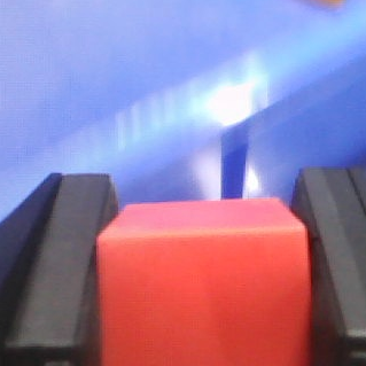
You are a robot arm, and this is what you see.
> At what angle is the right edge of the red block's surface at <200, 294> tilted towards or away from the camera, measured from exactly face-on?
away by 3°
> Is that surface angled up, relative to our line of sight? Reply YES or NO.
NO
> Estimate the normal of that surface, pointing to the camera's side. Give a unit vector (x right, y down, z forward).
(0.02, 0.22, -0.98)
